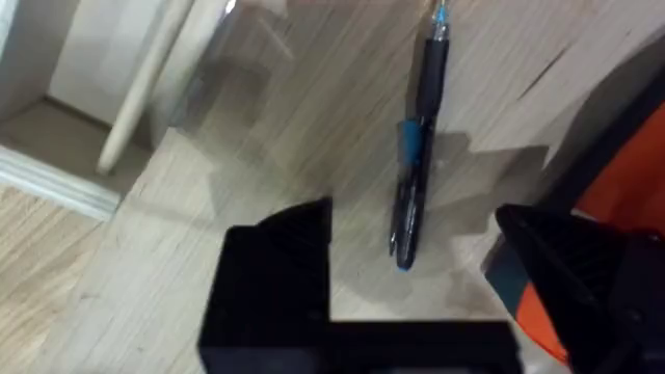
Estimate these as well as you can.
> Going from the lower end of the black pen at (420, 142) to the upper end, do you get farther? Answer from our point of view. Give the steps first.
Ends: upper (445, 0); lower (397, 268)
Axis, lower to upper (right, down, forward): (0.06, -0.89, -0.46)
Result: no
